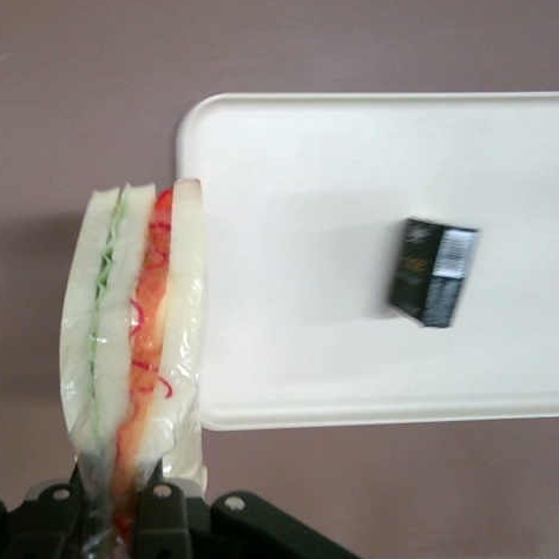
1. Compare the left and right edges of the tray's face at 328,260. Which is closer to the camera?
Left
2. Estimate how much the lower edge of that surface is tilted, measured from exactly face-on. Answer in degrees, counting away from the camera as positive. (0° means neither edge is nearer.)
12
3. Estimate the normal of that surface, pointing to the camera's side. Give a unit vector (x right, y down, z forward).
[0.23, 0.24, -0.94]
